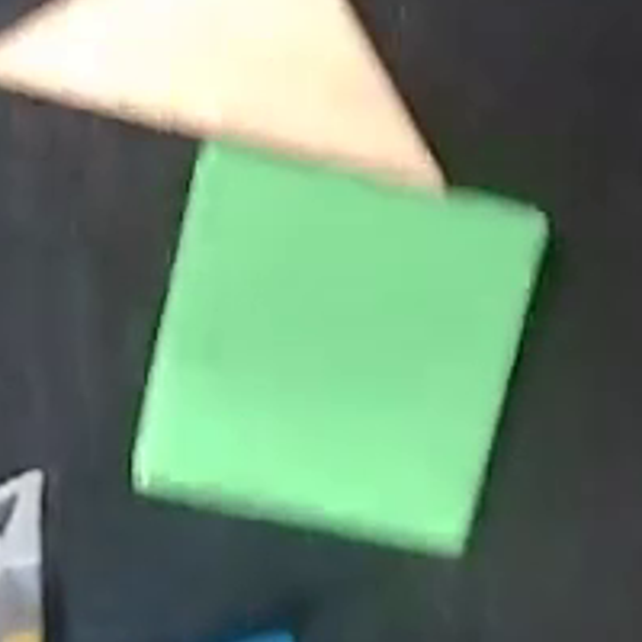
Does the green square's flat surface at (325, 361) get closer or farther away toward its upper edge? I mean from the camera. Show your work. Normal (right, down, forward): x=0.17, y=0.16, z=-0.97
Result: closer
